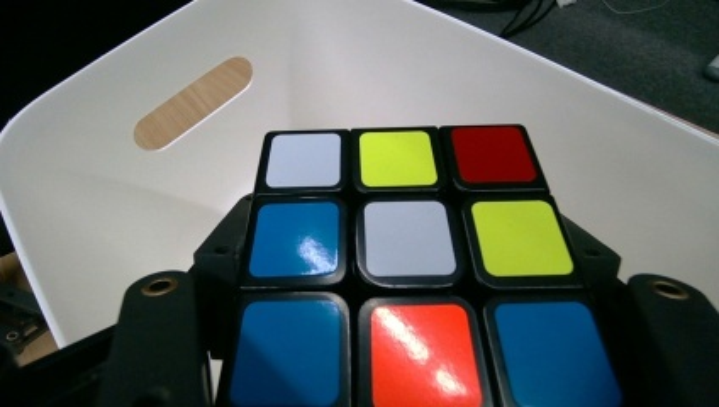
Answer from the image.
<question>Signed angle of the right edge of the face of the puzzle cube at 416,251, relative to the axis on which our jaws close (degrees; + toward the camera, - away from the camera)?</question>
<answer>0</answer>
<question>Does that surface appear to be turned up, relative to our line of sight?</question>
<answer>yes</answer>
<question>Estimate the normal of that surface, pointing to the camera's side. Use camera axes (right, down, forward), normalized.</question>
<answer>(0.01, -0.61, -0.79)</answer>
